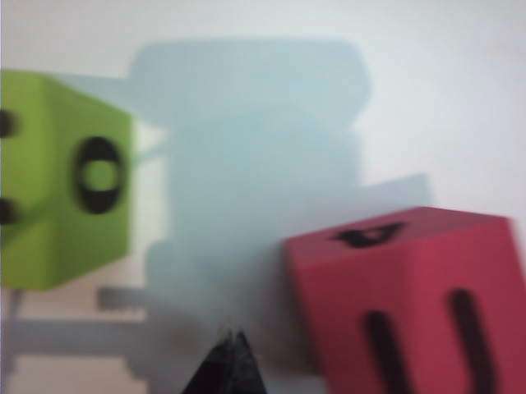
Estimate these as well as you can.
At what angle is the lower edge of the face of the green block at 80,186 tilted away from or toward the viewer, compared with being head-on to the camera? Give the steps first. Normal (right, down, forward): [1.00, 0.05, -0.06]
Result: 5° away.
